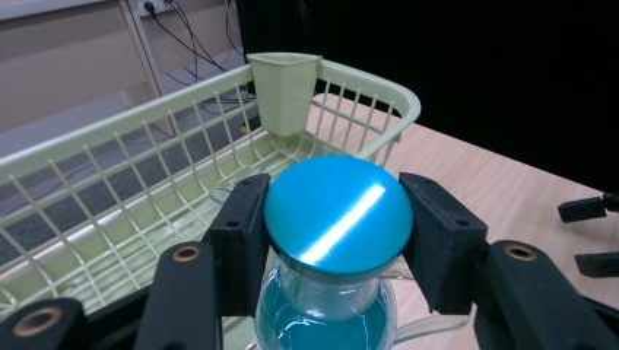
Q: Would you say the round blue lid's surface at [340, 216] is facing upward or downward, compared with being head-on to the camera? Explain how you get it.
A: Normal (right, down, forward): (0.04, -0.69, -0.72)
Result: up
